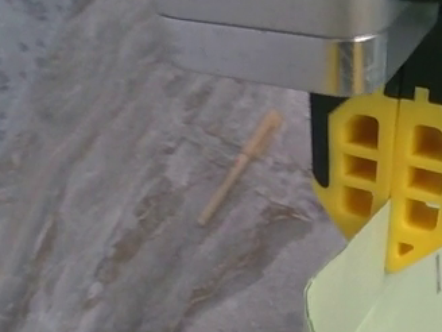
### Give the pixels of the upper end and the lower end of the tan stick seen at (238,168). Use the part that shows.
(278,112) and (199,224)

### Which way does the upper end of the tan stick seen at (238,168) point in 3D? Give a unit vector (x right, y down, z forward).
[0.55, -0.75, 0.36]

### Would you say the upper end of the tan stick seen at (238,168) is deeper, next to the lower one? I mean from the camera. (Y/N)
Y

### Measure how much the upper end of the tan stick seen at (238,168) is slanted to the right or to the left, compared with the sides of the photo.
To the right by 36 deg

